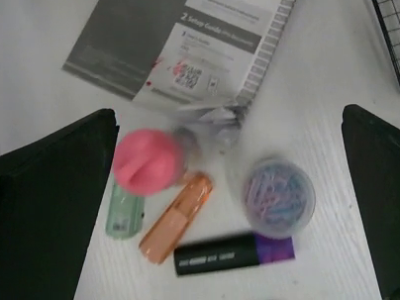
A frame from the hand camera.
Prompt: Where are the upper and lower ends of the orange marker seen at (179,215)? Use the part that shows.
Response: (207,175) and (148,259)

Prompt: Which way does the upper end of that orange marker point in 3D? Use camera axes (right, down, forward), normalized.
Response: [0.58, -0.81, -0.01]

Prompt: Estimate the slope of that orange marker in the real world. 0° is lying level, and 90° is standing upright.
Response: 4°

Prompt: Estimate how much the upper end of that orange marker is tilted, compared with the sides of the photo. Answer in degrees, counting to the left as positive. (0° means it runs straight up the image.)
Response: -35

